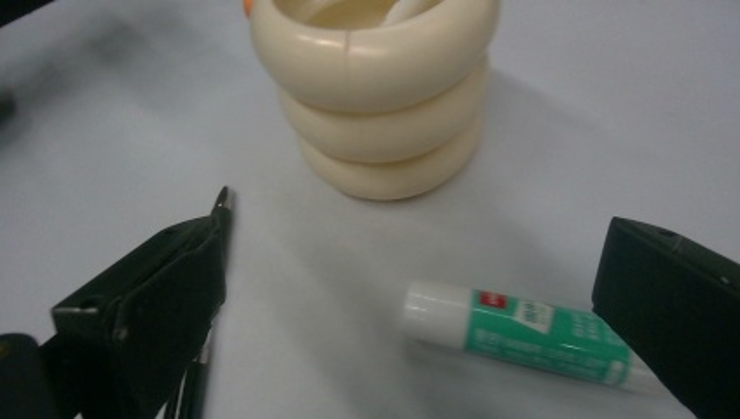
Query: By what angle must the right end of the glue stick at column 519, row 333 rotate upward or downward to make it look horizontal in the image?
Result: turn it 14° up
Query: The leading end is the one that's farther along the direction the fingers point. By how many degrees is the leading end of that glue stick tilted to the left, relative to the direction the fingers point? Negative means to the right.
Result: 71
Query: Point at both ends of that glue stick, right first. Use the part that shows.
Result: column 665, row 370 and column 405, row 304
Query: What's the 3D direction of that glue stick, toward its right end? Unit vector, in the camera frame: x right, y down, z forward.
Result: x=0.94, y=0.18, z=-0.28
